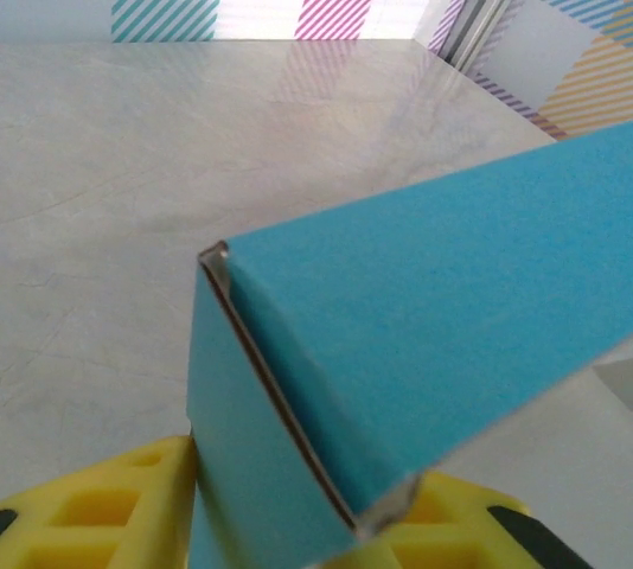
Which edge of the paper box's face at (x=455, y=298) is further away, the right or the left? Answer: right
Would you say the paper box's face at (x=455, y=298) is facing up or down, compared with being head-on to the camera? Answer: up
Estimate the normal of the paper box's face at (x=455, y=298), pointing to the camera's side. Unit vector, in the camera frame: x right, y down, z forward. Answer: x=0.18, y=-0.67, z=-0.72
